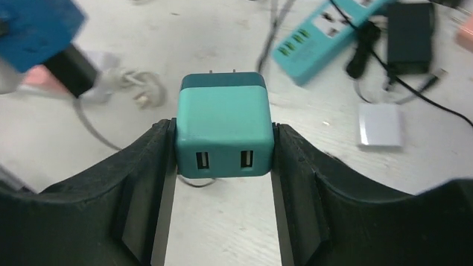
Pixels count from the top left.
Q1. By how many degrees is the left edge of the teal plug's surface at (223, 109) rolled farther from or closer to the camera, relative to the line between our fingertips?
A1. farther from the camera by 1°

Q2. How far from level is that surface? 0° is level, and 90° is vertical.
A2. 37°

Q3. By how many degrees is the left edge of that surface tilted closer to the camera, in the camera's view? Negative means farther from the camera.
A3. -3

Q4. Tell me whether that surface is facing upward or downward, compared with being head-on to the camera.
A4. upward

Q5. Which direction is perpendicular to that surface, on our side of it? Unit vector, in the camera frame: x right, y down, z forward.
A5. x=-0.01, y=-0.65, z=-0.76

